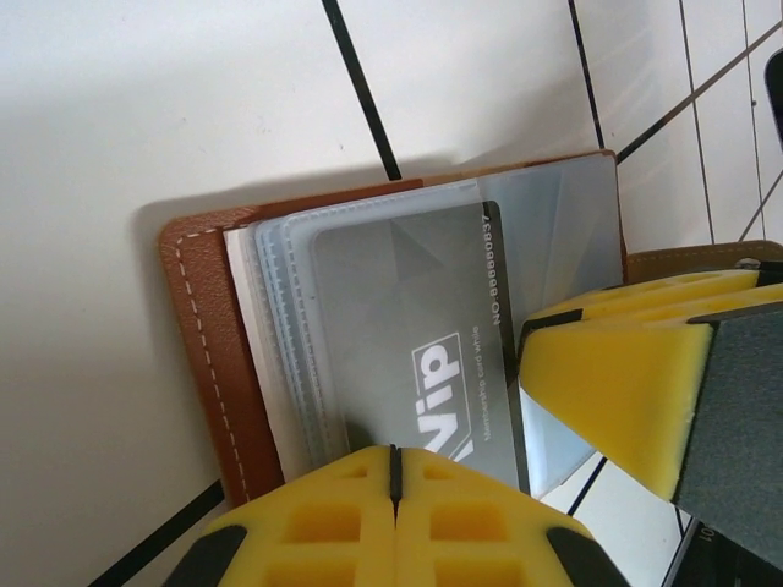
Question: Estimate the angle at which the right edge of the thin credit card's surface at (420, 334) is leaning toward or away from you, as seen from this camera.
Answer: Away by 43 deg.

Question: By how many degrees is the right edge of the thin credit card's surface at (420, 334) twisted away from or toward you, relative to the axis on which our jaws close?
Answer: Away by 40 deg.

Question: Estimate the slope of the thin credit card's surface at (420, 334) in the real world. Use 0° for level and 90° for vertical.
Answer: 1 deg.

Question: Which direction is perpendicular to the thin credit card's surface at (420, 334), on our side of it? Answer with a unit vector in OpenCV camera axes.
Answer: x=0.64, y=0.02, z=-0.77

